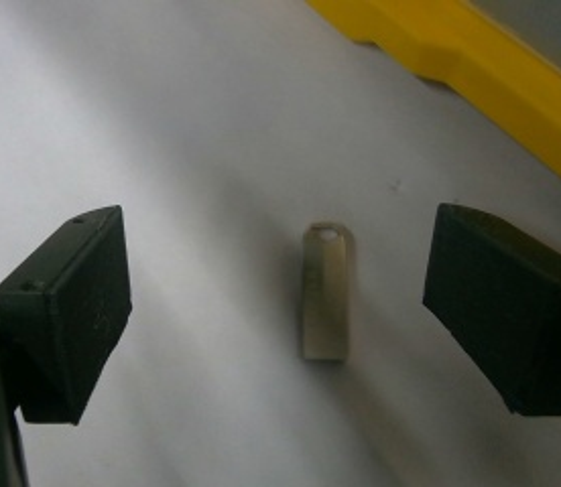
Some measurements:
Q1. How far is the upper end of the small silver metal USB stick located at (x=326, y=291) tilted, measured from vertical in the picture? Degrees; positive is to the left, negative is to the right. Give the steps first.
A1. Ends: upper (x=329, y=223); lower (x=323, y=361)
Result: -2

